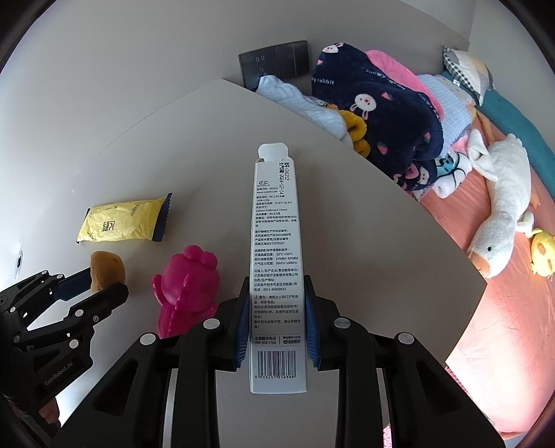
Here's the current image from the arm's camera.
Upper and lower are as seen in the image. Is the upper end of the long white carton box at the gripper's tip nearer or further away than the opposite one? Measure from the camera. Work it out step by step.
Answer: Ends: upper (274, 143); lower (279, 393)
Axis, lower to upper (right, down, forward): [-0.02, -0.89, 0.45]
Result: Further away.
